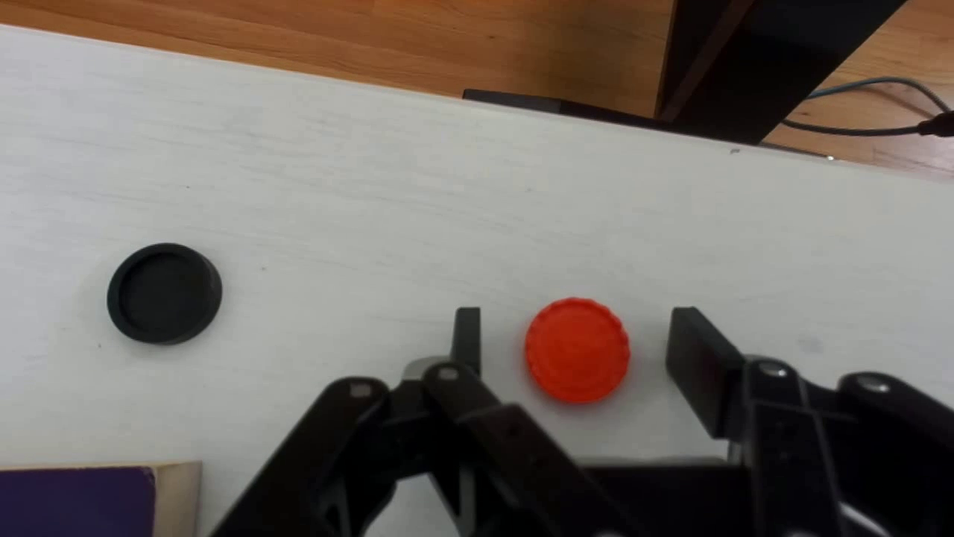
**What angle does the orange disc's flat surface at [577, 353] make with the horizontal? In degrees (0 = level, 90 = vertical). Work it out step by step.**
Normal (right, down, forward): x=-0.01, y=-0.26, z=-0.96
Up: x=0.01, y=-0.26, z=-0.97
Result: 1°

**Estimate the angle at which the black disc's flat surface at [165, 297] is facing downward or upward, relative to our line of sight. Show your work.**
Normal (right, down, forward): x=0.03, y=-0.25, z=-0.97
Result: 13° upward

